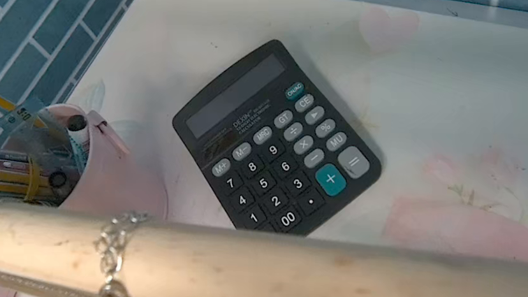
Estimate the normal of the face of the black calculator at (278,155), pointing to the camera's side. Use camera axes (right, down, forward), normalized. [-0.18, -0.35, -0.92]
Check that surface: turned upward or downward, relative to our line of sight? up
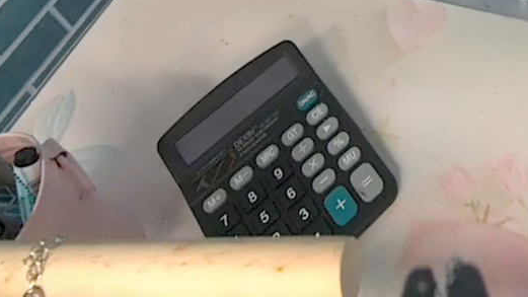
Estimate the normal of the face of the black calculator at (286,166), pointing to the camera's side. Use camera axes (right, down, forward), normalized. [-0.31, -0.37, -0.88]
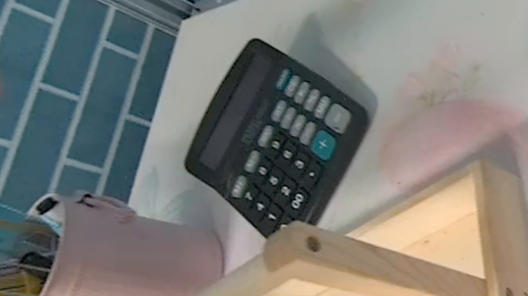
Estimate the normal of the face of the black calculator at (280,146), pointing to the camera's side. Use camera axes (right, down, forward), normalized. [-0.76, -0.24, -0.61]
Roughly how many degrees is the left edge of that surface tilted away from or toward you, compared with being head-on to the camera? away by 50 degrees
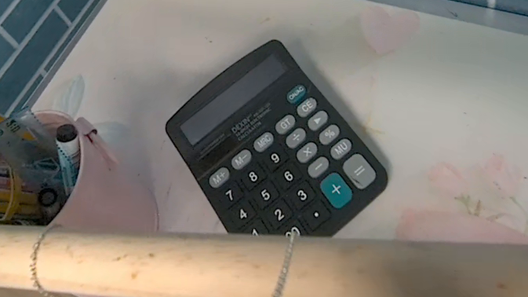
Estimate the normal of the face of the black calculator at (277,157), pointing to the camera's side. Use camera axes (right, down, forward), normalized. [-0.17, -0.31, -0.93]
